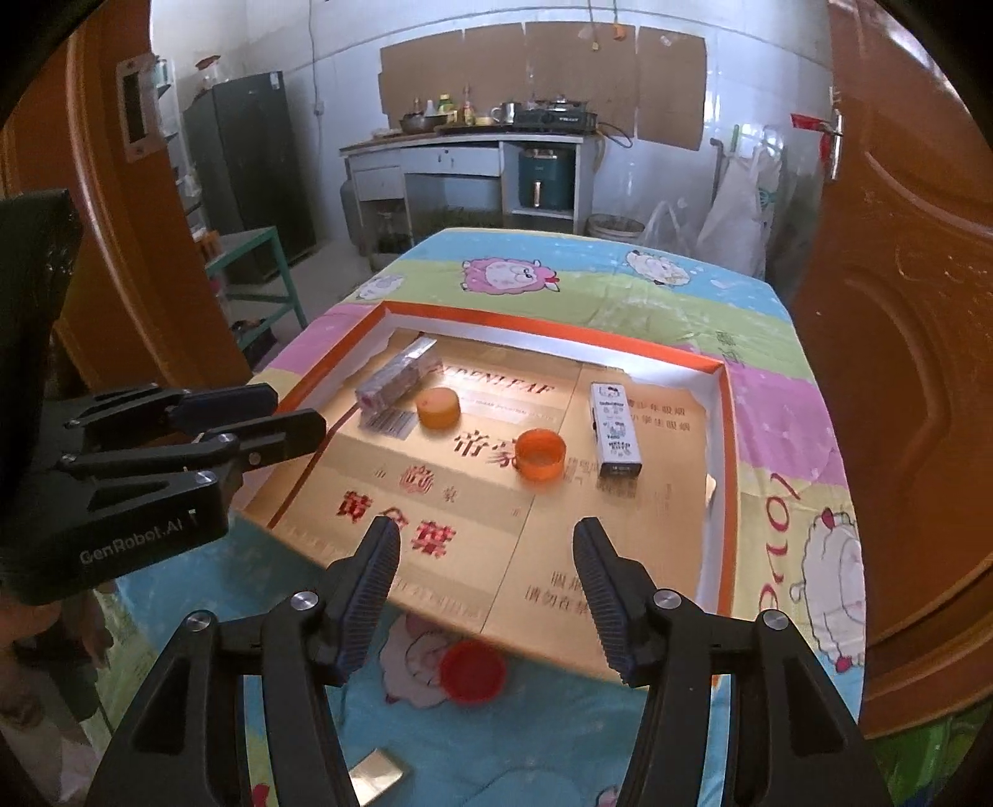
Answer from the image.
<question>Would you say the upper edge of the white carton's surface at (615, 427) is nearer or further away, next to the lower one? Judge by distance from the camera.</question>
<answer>further away</answer>
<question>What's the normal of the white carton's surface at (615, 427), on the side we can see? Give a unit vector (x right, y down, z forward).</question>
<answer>(-0.04, -0.77, -0.64)</answer>
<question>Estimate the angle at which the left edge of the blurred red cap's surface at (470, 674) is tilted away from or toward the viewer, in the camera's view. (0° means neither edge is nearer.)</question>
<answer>10° away</answer>
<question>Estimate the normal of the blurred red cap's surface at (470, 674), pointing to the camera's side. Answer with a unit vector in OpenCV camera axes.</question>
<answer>(-0.12, -0.65, -0.75)</answer>
